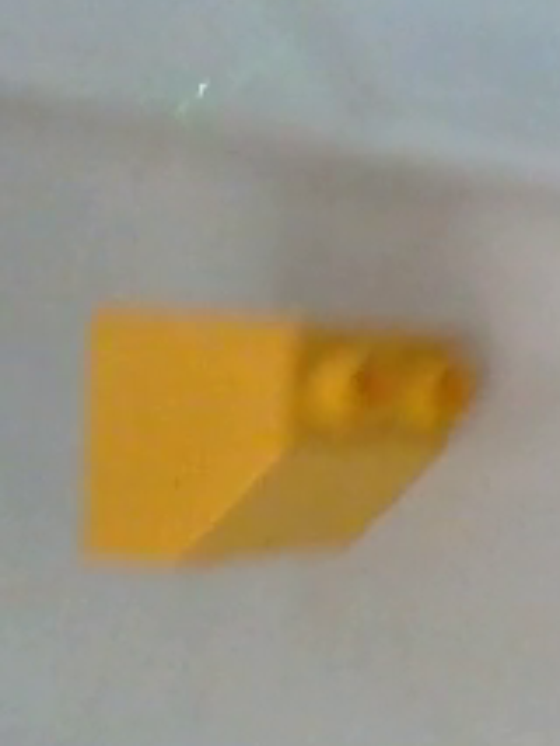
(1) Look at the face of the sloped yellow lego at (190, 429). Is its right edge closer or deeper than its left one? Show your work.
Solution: Normal (right, down, forward): (-0.65, -0.01, -0.76)
Result: Closer.
